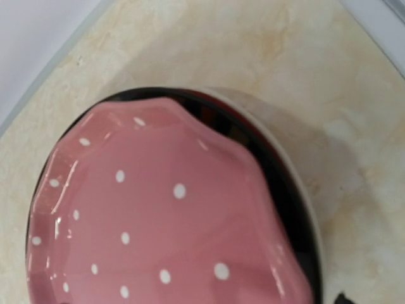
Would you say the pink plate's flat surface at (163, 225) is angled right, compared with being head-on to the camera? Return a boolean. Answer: false
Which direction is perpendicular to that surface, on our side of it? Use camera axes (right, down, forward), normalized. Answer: x=-0.58, y=-0.11, z=-0.81
